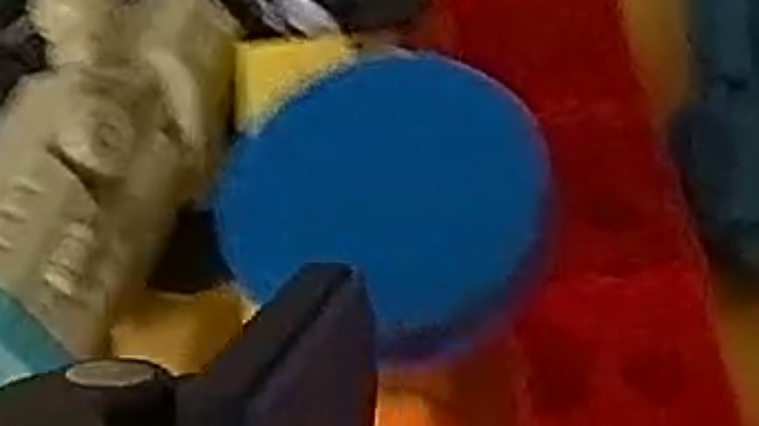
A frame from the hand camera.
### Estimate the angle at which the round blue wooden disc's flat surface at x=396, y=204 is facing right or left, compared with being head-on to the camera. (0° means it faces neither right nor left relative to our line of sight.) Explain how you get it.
Normal (right, down, forward): [-0.17, -0.51, -0.84]
Result: 11 deg left

